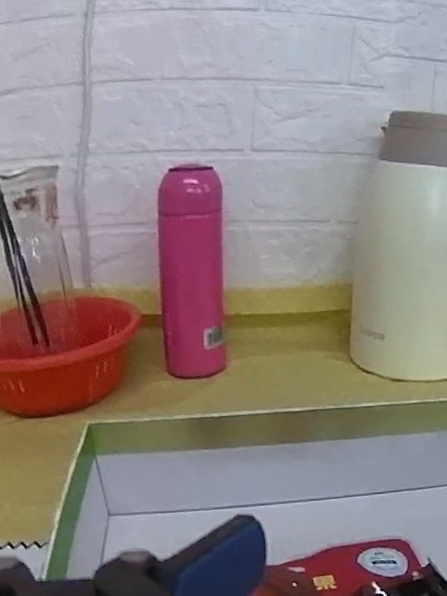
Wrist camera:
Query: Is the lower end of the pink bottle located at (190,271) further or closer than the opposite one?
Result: Further.
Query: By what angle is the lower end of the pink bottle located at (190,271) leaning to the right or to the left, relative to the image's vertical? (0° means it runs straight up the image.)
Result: Right by 2°.
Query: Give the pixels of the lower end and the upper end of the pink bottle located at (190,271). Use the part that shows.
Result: (196,377) and (190,165)
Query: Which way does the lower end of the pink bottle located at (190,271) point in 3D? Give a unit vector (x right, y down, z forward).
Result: (0.04, 0.97, 0.25)
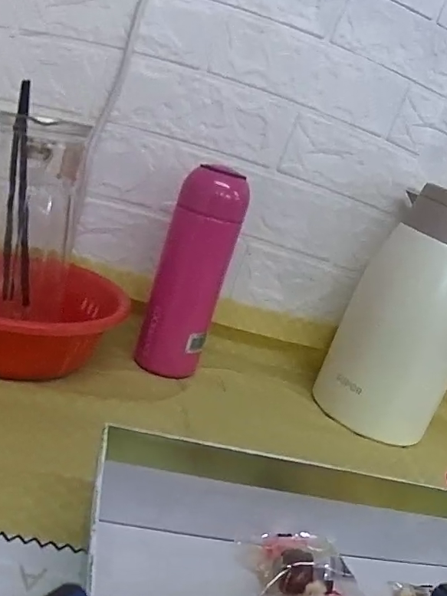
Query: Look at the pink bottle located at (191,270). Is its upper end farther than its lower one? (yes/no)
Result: No.
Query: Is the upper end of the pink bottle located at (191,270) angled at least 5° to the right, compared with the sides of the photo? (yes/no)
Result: Yes.
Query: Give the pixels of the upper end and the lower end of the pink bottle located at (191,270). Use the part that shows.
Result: (225,167) and (160,375)
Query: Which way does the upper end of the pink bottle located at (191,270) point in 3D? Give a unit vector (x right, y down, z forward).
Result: (0.30, -0.92, -0.24)
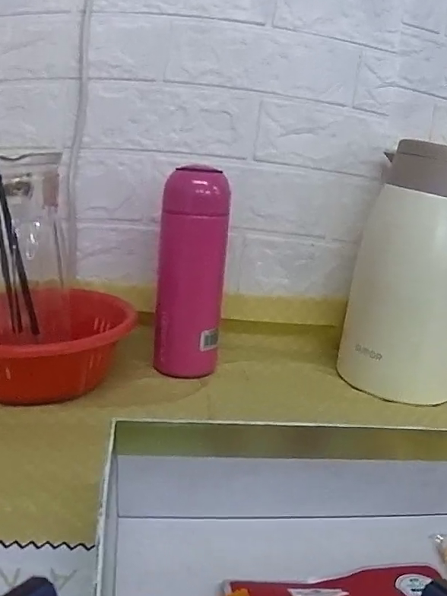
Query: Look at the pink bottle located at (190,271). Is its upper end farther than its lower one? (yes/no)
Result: No.
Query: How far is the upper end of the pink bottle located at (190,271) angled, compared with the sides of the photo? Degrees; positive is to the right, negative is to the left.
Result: 4
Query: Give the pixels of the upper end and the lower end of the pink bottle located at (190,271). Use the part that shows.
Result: (198,165) and (184,378)
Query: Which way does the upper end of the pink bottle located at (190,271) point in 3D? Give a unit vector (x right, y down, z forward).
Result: (0.07, -0.97, -0.22)
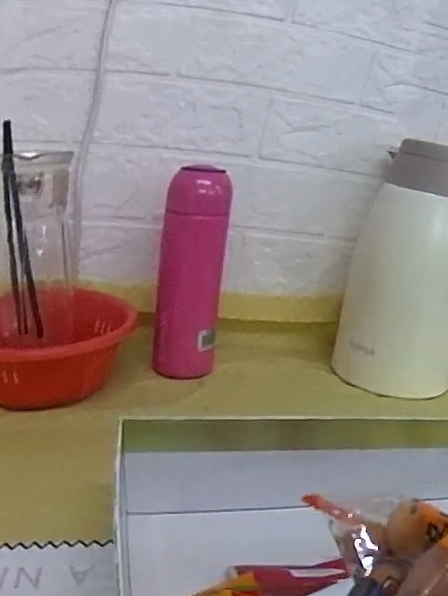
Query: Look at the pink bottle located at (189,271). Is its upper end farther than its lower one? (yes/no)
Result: No.
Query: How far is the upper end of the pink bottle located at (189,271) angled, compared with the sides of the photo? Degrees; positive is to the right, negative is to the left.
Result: 7
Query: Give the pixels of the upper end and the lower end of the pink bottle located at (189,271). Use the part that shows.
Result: (206,165) and (178,378)
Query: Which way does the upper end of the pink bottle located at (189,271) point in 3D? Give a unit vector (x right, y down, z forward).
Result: (0.11, -0.97, -0.23)
